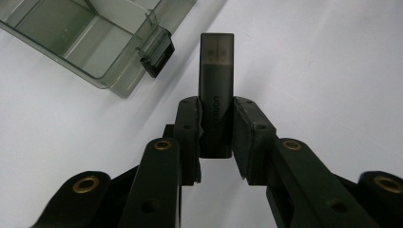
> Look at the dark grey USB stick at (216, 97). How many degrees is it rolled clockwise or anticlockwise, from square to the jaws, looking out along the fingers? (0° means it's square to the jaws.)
anticlockwise by 1°
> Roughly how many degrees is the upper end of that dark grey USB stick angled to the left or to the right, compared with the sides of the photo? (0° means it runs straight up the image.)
0°
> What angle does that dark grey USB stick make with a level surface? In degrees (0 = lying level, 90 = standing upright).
17°
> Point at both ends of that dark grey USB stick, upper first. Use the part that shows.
(216, 33) and (216, 158)
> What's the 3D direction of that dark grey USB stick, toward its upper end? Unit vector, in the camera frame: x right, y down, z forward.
x=-0.01, y=-1.00, z=-0.09
